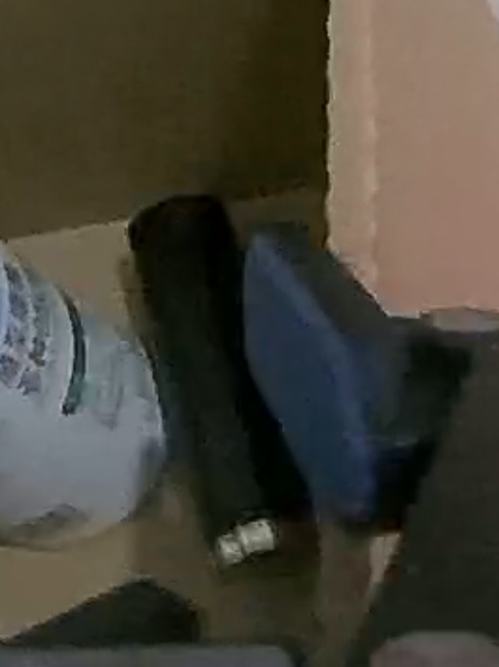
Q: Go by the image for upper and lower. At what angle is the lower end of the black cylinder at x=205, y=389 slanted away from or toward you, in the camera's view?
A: 24 deg toward
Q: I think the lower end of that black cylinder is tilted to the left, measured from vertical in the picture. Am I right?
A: no
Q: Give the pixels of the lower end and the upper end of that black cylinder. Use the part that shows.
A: x=254, y=576 and x=155, y=201
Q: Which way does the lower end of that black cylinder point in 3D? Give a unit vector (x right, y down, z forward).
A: (0.26, 0.87, -0.42)
